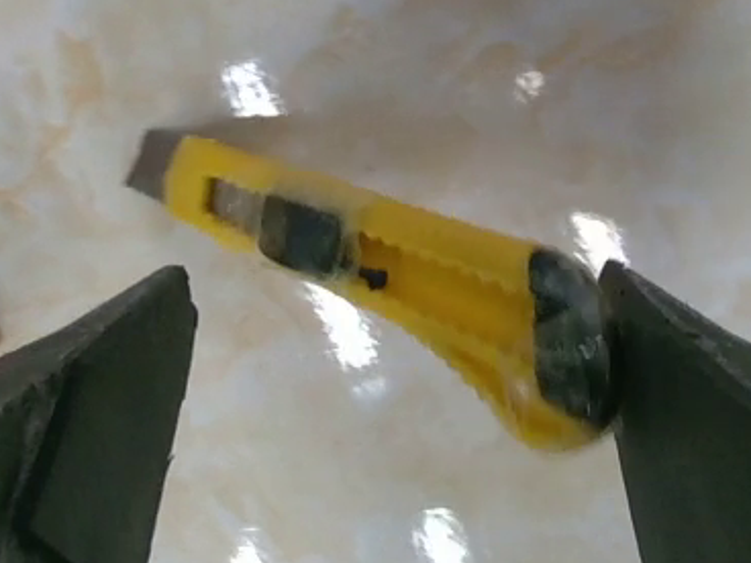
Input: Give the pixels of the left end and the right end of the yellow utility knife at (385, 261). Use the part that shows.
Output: (141, 144) and (632, 378)
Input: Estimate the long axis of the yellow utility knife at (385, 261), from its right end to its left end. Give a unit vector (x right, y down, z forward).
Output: [-0.64, -0.33, 0.70]
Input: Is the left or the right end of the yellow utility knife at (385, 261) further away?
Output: left
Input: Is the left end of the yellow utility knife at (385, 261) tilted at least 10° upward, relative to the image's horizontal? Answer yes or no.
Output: yes
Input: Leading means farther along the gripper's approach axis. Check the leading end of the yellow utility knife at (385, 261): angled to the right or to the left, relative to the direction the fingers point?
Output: left
